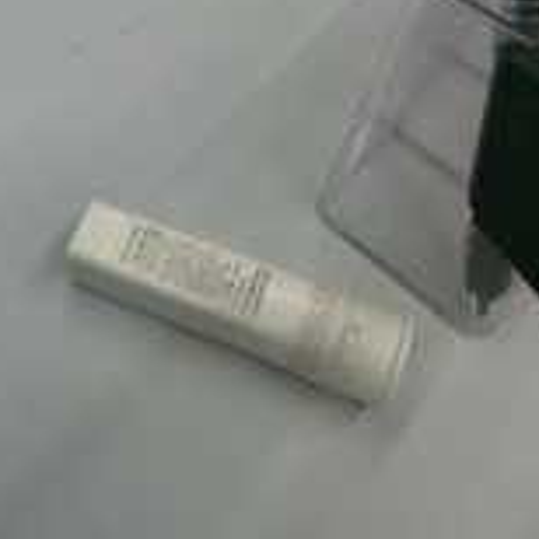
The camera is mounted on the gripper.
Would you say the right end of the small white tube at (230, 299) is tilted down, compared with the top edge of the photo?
Yes
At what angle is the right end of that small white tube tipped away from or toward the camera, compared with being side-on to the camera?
3° toward
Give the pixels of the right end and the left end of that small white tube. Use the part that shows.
(400, 369) and (75, 233)
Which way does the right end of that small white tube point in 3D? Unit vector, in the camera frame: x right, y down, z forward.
[0.93, 0.36, -0.02]
